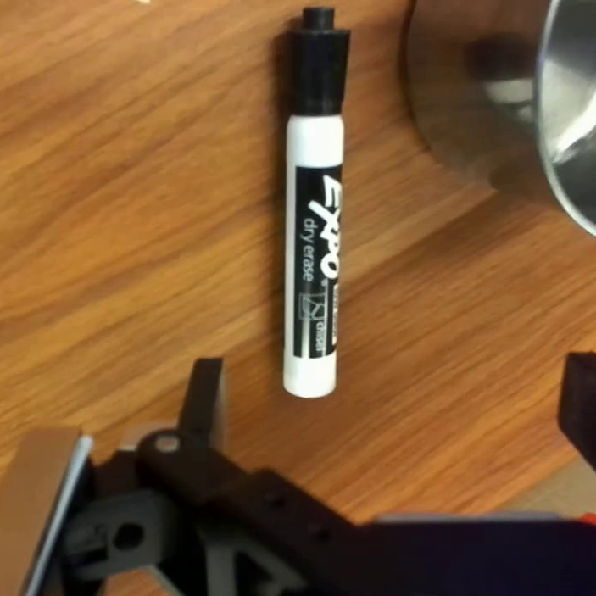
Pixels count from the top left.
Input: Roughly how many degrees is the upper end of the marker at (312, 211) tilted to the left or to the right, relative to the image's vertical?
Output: 2° right.
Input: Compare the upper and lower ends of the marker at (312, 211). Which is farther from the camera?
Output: Lower.
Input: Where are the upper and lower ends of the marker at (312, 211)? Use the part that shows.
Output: (319, 7) and (306, 397)
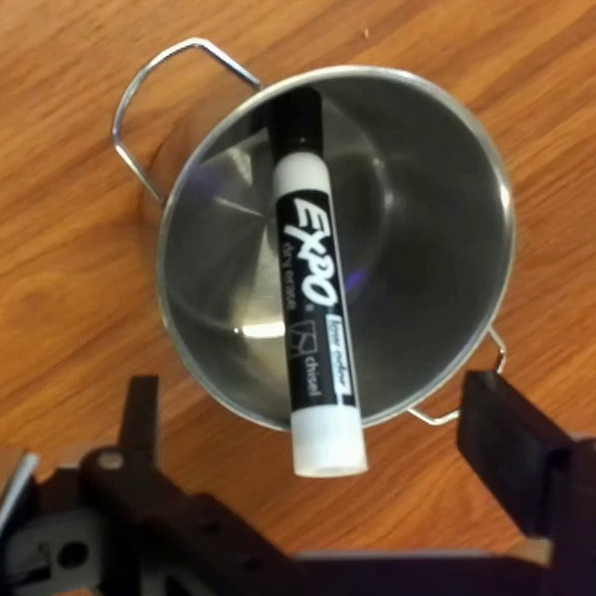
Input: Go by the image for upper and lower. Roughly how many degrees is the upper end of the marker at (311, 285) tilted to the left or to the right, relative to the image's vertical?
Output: 5° left.
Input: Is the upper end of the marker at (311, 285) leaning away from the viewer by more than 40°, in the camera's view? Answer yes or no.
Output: No.
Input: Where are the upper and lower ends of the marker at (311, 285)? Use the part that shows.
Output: (293, 88) and (328, 476)
